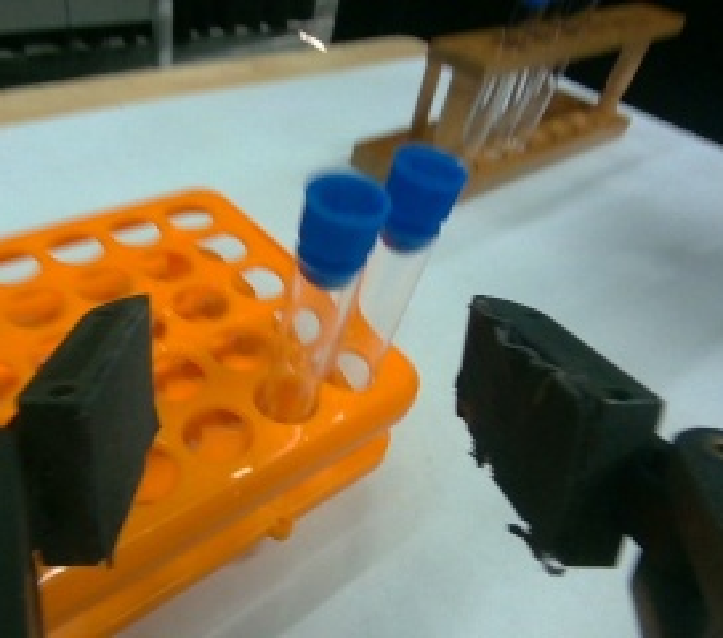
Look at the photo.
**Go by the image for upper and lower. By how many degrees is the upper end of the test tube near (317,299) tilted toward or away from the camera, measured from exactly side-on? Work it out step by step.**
Ends: upper (353,173); lower (282,421)
Axis, lower to upper (right, down, forward): x=0.24, y=-0.64, z=-0.73
Result: toward the camera by 49 degrees

